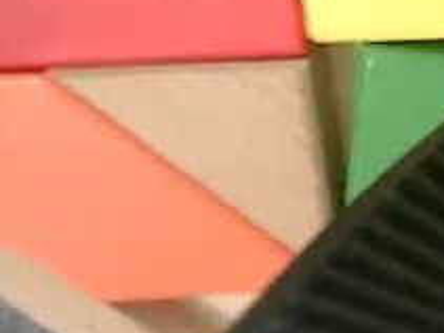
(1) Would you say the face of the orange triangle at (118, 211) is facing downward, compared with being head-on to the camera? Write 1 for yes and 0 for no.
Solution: 1
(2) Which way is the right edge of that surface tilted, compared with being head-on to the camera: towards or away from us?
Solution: Towards
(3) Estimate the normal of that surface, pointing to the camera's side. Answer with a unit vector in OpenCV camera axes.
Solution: (-0.36, 0.48, -0.80)
